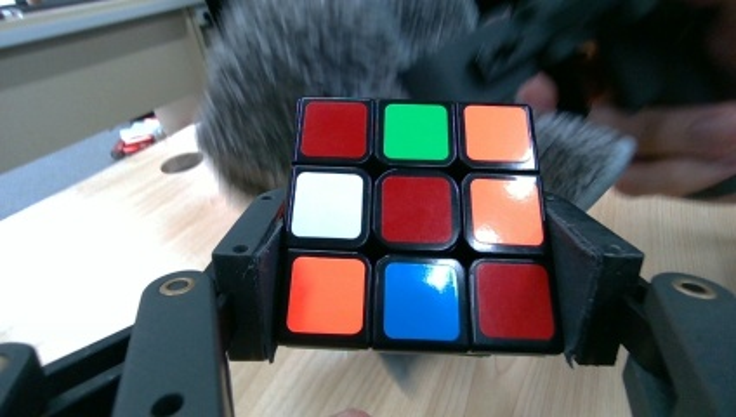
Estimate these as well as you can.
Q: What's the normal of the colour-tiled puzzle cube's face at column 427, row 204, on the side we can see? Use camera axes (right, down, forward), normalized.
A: x=-0.05, y=-0.27, z=-0.96
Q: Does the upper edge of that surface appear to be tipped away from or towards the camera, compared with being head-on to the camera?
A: away
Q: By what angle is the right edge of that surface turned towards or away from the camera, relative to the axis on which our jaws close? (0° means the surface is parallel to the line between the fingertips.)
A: towards by 3°
